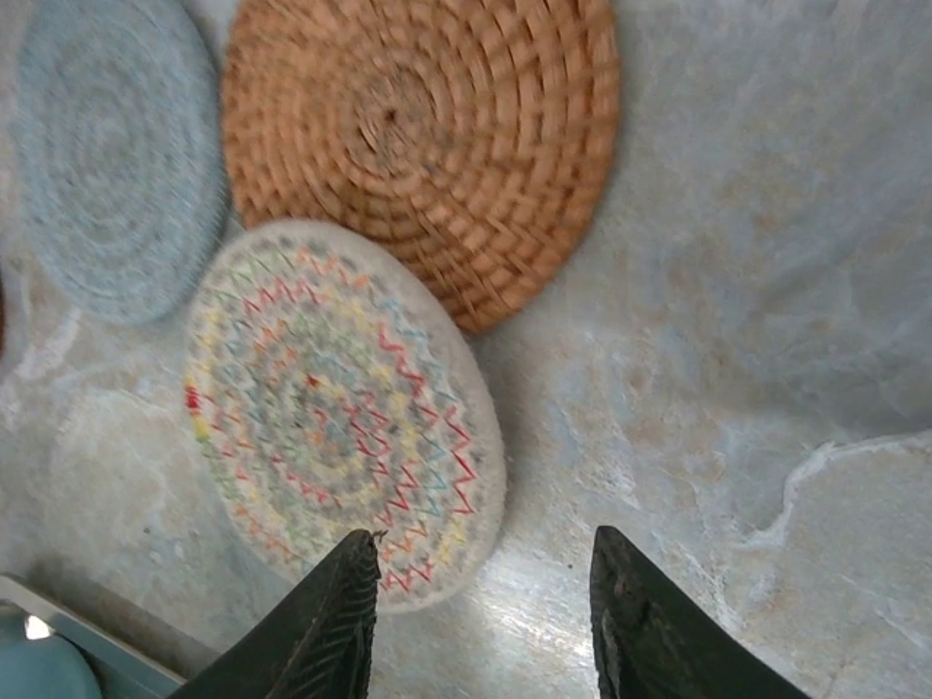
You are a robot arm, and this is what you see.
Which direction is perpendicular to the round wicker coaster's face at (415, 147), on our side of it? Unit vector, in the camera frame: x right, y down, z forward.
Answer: x=-0.47, y=0.17, z=-0.87
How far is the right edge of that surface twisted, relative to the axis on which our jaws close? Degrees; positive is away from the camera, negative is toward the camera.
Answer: -27
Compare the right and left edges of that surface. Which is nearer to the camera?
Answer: Right
